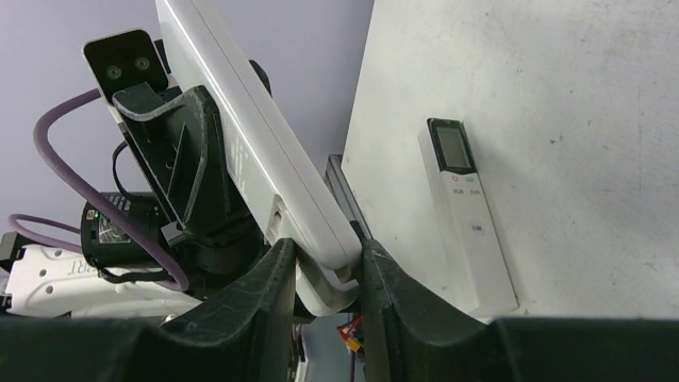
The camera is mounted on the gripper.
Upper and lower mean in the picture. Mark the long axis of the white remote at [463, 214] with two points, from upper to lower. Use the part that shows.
[438, 116] and [488, 317]
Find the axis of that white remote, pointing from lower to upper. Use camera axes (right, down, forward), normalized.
(-0.08, -0.86, 0.51)
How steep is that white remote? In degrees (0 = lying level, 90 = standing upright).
0°.
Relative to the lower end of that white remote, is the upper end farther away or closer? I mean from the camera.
Farther away.
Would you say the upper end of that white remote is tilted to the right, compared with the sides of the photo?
No.
